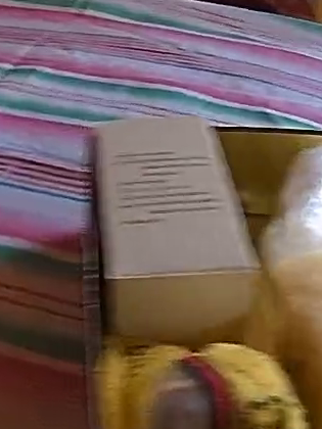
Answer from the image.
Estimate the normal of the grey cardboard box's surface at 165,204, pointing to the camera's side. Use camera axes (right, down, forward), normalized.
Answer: (0.00, -0.74, -0.67)
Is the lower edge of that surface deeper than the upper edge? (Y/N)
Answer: N
